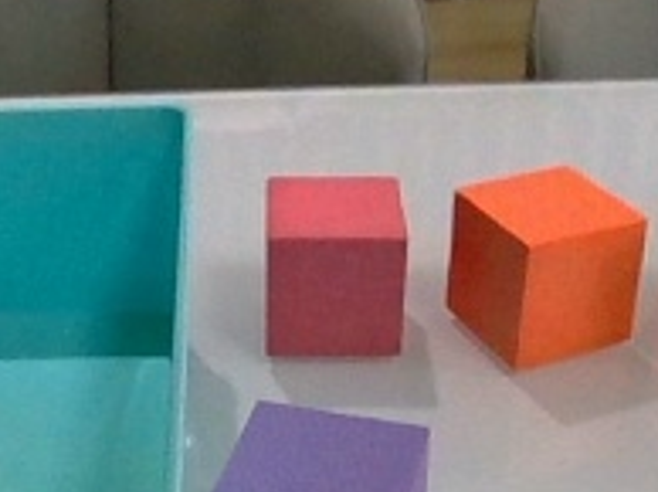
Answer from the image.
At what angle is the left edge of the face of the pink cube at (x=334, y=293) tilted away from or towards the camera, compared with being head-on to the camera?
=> towards the camera by 3°
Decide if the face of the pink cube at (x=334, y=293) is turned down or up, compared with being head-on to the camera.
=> down
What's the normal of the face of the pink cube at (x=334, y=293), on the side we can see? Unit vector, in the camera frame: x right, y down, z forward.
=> x=0.05, y=0.50, z=-0.87
